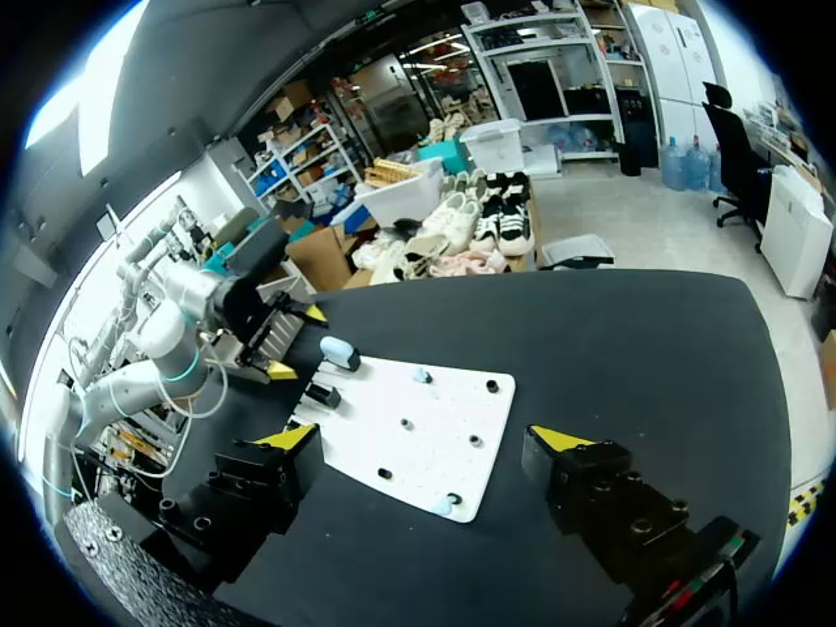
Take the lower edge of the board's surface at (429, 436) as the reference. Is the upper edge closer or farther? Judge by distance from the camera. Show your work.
Normal (right, down, forward): x=-0.40, y=-0.67, z=-0.63
Result: Farther.
